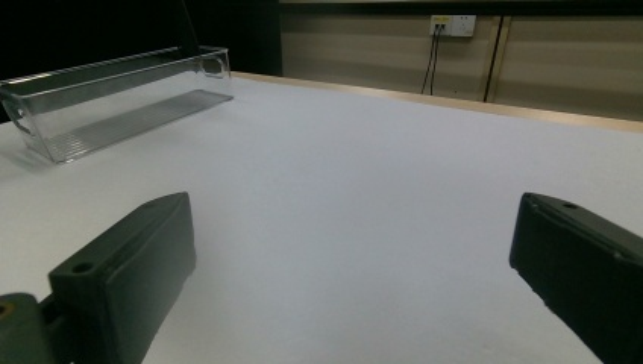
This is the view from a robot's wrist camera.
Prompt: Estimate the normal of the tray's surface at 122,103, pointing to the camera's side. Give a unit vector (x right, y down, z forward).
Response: x=0.82, y=0.32, z=-0.47

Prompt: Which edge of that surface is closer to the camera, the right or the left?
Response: Left

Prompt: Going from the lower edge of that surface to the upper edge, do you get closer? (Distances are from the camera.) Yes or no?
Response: Yes

